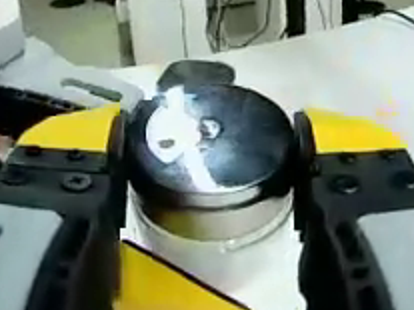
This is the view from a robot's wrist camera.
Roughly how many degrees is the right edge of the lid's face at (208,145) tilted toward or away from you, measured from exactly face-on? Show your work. Normal (right, down, forward): [0.02, -0.60, -0.80]
Result: 2 deg away
